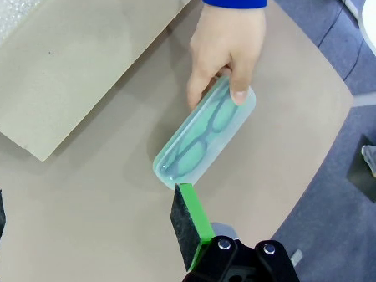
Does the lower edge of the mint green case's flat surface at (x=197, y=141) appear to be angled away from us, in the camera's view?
Yes
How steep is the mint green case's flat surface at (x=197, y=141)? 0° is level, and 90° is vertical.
23 deg
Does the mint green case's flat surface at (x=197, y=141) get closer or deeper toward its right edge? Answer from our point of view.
Deeper
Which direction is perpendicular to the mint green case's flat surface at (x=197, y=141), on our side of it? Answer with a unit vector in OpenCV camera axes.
(0.39, 0.40, -0.83)
